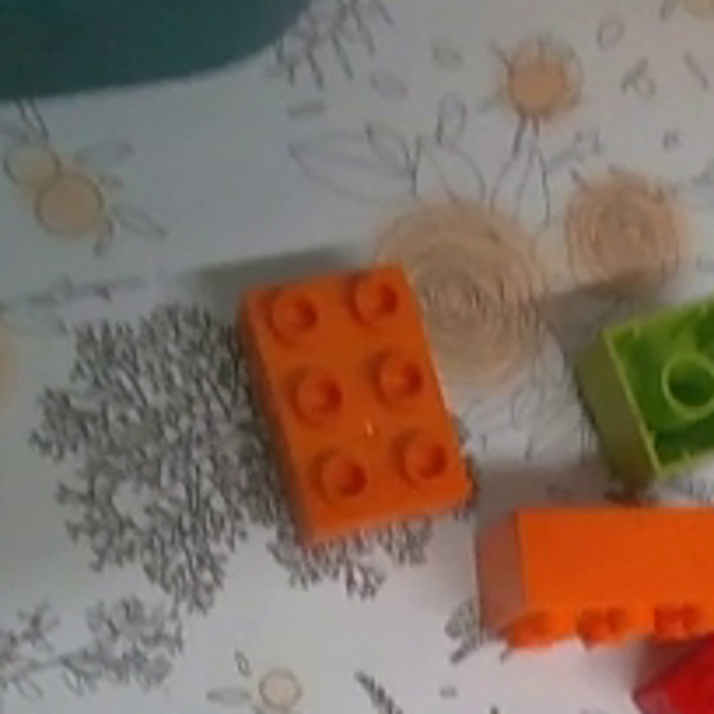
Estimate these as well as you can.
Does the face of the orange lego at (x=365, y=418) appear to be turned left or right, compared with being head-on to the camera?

right

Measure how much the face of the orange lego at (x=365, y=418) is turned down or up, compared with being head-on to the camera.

16° up

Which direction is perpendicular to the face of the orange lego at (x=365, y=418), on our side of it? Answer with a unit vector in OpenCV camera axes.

[0.17, -0.32, -0.93]

